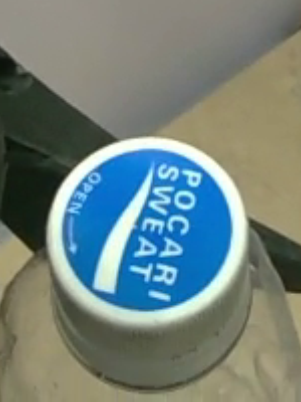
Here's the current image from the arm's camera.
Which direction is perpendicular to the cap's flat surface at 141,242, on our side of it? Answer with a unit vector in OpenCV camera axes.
(-0.10, -0.40, -0.91)
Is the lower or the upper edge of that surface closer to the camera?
lower
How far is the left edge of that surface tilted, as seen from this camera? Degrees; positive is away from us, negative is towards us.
7
